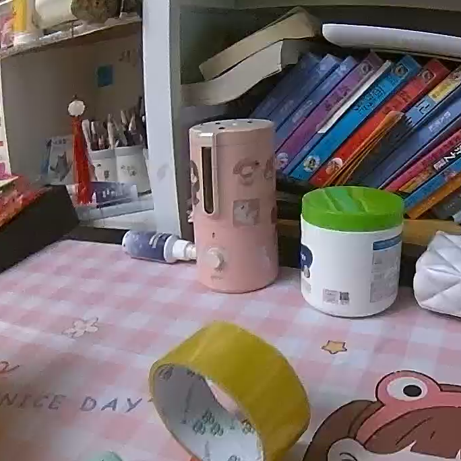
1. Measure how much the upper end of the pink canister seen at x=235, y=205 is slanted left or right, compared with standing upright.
0 deg
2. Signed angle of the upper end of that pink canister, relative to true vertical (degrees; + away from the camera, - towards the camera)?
0
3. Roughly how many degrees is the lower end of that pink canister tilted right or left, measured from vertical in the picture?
right by 2 deg
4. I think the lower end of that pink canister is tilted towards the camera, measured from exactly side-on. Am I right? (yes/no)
no
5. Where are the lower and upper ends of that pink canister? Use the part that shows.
x=240, y=292 and x=233, y=119
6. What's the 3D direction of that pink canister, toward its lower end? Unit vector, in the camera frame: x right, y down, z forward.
(0.07, 0.94, 0.33)
